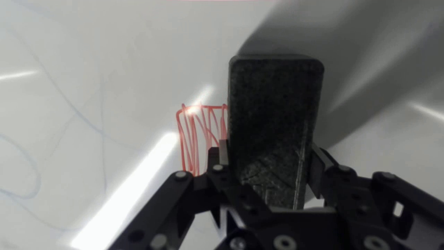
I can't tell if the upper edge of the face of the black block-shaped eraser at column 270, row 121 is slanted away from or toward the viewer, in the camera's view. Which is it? Toward the viewer
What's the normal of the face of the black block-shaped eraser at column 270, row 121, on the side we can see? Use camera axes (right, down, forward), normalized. (-0.02, 0.32, -0.95)
